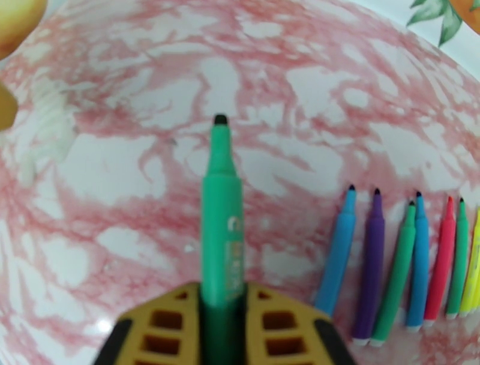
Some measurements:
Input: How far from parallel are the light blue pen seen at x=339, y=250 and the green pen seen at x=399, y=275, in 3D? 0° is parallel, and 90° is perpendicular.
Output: 3°
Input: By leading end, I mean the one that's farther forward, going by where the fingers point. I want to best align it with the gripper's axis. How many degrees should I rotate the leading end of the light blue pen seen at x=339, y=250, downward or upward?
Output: turn it down by 41°
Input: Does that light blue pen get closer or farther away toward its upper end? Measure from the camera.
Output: farther away
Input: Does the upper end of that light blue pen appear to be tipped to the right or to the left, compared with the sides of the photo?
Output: right
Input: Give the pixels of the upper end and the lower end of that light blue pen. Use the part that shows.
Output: x=351, y=185 and x=321, y=314
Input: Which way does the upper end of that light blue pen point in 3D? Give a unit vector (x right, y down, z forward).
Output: (0.30, -0.90, 0.33)
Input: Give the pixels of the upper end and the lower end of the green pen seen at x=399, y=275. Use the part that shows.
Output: x=411, y=201 and x=374, y=346
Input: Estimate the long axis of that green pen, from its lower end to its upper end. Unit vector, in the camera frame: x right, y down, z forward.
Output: (0.35, -0.88, 0.32)
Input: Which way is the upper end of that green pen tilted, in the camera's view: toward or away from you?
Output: away
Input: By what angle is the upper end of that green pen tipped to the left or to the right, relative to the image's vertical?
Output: right by 14°
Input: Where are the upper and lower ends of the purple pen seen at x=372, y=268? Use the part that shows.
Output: x=375, y=188 and x=358, y=345
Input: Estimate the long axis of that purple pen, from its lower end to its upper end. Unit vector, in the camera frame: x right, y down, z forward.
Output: (0.15, -0.93, 0.33)
